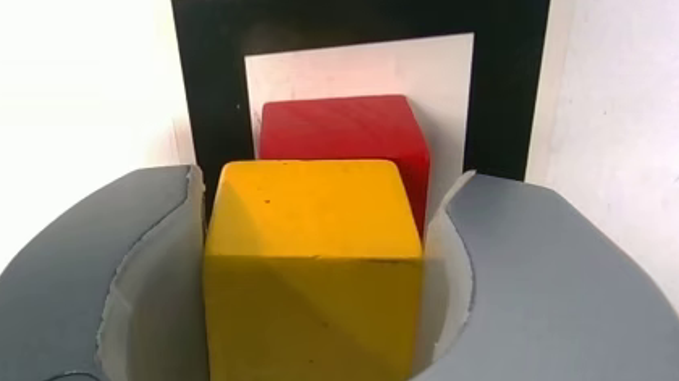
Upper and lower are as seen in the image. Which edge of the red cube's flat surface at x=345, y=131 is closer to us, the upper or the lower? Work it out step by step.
Normal (right, down, forward): [0.02, -0.88, -0.48]
Result: Lower.

